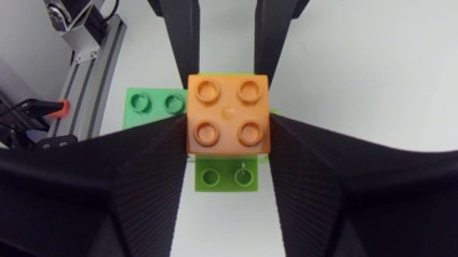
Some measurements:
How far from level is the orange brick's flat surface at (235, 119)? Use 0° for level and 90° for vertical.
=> 31°
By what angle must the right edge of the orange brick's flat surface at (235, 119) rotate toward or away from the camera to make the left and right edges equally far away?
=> turn it 1° toward the camera
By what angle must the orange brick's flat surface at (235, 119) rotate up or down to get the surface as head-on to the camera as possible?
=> turn it 6° down
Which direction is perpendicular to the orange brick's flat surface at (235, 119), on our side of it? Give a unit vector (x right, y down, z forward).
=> (0.00, -0.06, -1.00)
